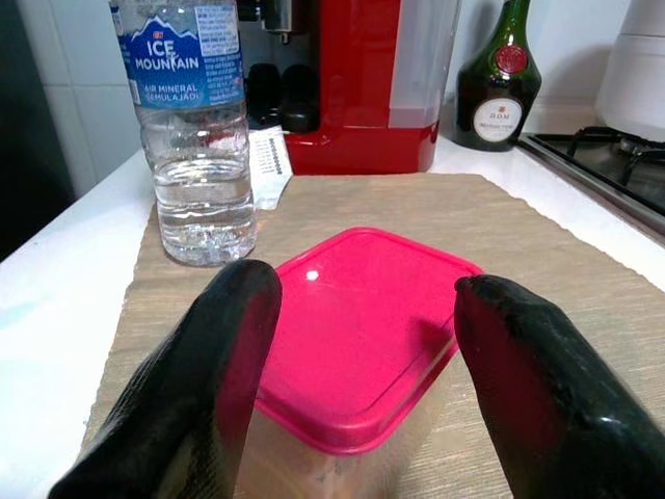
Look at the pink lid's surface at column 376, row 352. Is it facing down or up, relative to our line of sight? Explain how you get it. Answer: Normal (right, down, forward): [0.03, -0.86, -0.51]
Result: up
